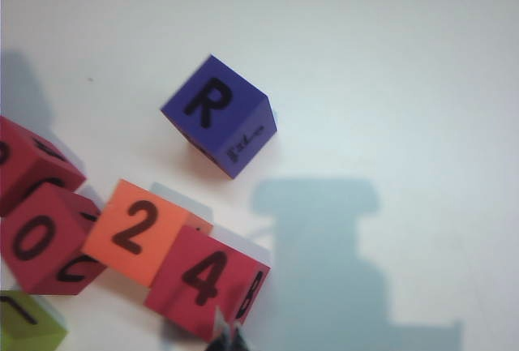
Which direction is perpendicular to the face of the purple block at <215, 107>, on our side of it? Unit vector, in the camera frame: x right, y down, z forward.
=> x=-0.18, y=-0.28, z=-0.95
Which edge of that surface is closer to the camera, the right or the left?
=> the right edge
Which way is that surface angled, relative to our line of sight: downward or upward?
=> upward
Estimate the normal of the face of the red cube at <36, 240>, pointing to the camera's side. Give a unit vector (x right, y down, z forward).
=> x=-0.15, y=-0.28, z=-0.95
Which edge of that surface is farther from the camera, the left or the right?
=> the left edge
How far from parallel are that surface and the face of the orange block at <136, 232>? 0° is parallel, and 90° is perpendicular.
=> 0°
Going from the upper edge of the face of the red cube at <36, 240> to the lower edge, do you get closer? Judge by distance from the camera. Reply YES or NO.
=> YES
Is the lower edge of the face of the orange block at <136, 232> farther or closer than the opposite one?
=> closer
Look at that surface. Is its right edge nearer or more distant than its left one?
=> nearer
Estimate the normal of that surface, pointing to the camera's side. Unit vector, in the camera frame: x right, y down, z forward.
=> x=-0.16, y=-0.28, z=-0.95
